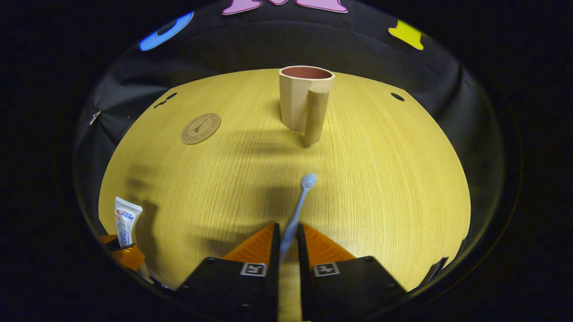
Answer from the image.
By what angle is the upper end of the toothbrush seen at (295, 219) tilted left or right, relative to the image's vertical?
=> 20° right
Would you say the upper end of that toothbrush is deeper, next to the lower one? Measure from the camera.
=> yes
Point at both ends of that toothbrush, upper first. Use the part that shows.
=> (310, 172) and (277, 264)
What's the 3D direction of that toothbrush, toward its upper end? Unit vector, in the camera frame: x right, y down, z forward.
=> x=0.31, y=-0.75, z=0.59
